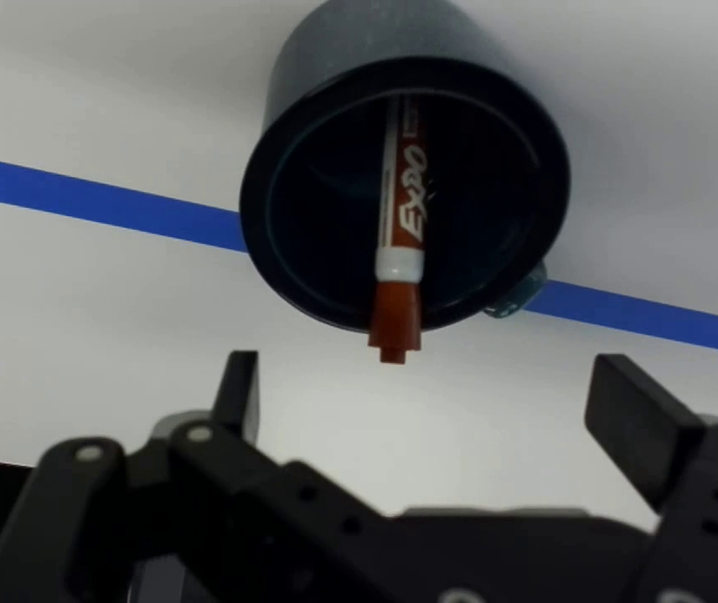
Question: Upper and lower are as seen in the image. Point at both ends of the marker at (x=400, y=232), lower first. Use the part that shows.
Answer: (x=391, y=363) and (x=411, y=95)

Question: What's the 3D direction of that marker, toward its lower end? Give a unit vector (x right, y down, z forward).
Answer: x=-0.08, y=0.99, z=-0.11

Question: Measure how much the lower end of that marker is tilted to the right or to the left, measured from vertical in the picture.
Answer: To the left by 4 degrees.

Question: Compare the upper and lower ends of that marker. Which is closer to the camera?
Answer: The lower end.

